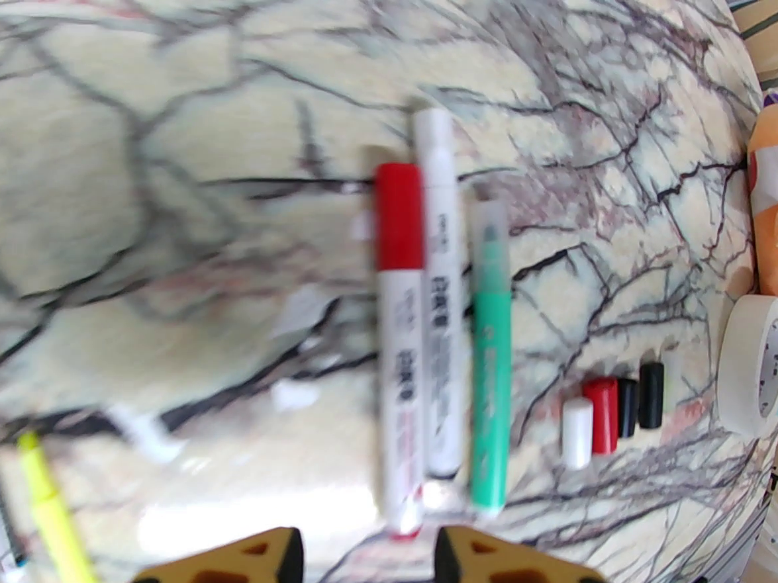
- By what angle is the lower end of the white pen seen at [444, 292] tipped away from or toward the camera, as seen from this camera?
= Away from the camera by 1 degree.
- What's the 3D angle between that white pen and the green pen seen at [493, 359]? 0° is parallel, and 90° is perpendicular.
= 0 degrees.
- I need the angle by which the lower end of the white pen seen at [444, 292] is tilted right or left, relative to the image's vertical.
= Right by 1 degree.
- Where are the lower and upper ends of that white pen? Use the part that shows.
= [443, 478] and [435, 108]
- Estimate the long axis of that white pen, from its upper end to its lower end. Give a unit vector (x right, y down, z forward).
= [0.03, 1.00, 0.01]
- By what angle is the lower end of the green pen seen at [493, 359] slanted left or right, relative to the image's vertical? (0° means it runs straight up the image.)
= Left by 1 degree.
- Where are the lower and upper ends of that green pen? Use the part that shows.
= [485, 516] and [489, 200]
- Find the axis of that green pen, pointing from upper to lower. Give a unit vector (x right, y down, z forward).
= [0.03, 1.00, 0.02]
